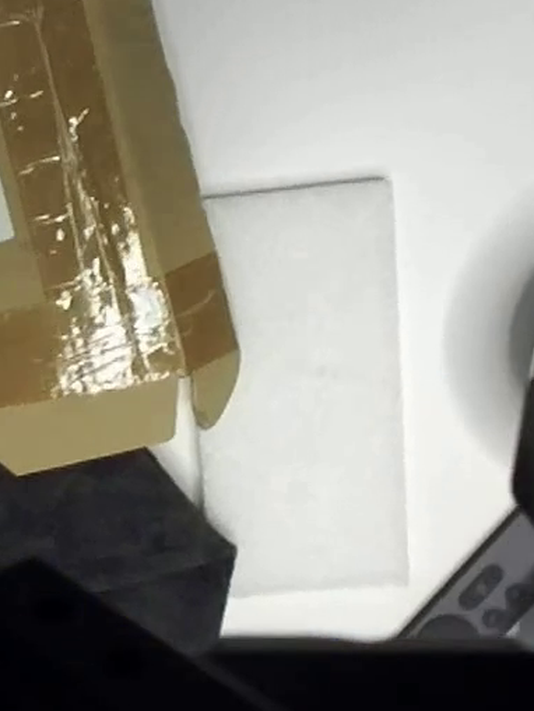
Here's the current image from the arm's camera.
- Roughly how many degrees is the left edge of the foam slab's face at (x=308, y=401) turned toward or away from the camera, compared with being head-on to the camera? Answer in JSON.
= {"direction": "toward", "degrees": 20}
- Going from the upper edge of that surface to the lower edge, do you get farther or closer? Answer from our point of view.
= farther
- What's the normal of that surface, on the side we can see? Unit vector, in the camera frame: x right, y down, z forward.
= (0.29, 0.23, -0.93)
